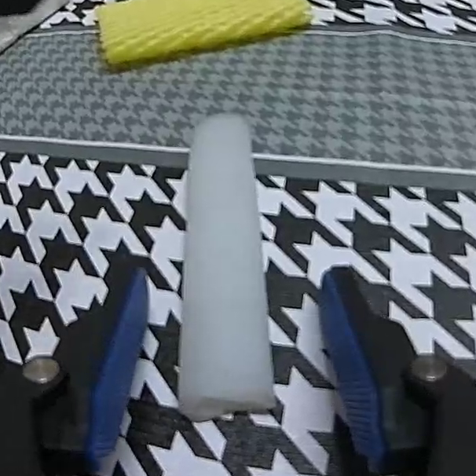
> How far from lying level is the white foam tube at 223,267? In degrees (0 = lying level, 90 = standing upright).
1 degree
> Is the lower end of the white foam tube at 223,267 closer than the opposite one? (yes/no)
yes
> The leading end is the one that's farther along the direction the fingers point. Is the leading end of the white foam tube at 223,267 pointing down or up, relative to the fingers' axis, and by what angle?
up by 26 degrees
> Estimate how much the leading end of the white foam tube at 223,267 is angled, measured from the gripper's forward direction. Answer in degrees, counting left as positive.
1
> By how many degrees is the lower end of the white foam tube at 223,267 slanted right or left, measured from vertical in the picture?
right by 1 degree
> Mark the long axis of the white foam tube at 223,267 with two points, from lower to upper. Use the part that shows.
226,419 and 222,114
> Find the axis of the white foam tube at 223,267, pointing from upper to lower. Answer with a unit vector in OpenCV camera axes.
[0.03, 0.77, -0.63]
